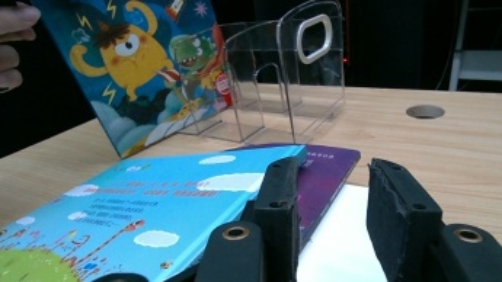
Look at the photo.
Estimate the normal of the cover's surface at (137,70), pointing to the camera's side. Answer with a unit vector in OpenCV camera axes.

x=0.66, y=0.08, z=-0.75

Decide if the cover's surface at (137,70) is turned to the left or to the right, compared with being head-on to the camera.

to the right

